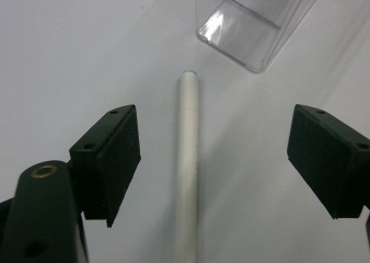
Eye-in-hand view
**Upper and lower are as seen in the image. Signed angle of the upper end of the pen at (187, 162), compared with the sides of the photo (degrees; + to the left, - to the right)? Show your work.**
Ends: upper (189, 71); lower (184, 262)
Result: -1

